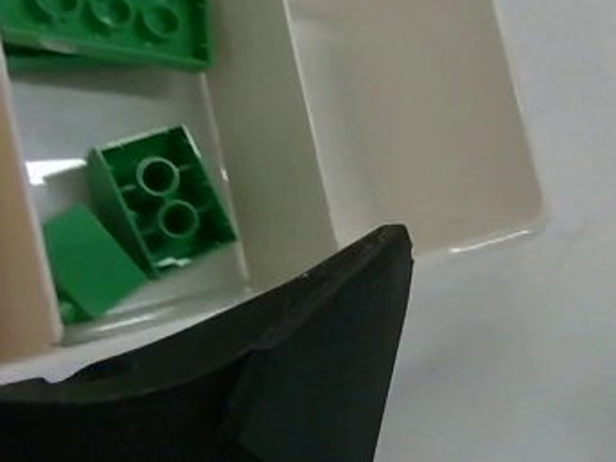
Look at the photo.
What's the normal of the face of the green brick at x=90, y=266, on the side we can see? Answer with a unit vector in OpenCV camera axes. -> (0.54, -0.11, -0.83)
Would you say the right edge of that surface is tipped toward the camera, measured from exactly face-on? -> No.
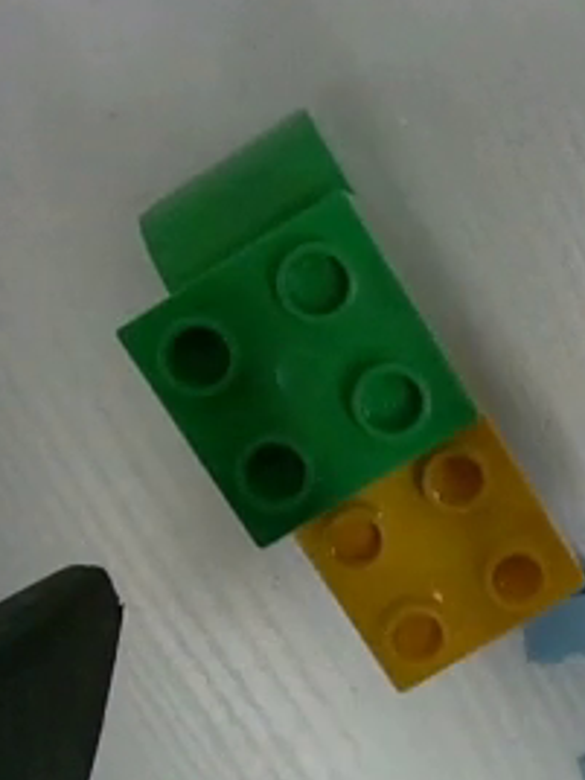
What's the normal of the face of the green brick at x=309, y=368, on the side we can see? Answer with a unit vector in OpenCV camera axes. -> (-0.06, 0.14, -0.99)
